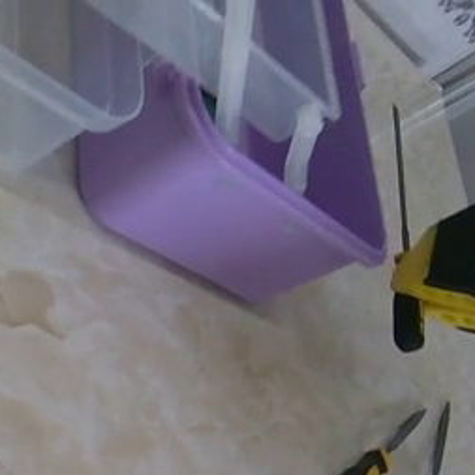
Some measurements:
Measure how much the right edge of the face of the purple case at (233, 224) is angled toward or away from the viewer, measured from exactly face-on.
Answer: 5° away from the viewer
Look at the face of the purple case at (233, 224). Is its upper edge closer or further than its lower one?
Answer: closer
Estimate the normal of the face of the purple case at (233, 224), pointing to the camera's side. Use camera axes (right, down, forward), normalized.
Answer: x=0.04, y=0.87, z=-0.49
